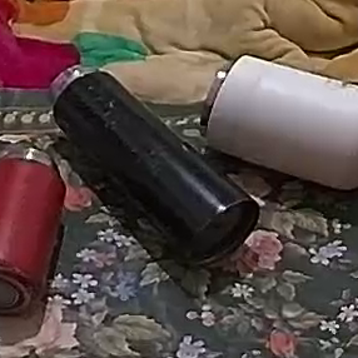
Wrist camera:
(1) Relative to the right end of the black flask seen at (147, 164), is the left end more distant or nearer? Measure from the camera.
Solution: More distant.
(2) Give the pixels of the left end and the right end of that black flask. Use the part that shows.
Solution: (57, 79) and (239, 246)
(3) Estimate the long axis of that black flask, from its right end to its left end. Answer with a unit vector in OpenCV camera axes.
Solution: [-0.61, -0.57, 0.55]
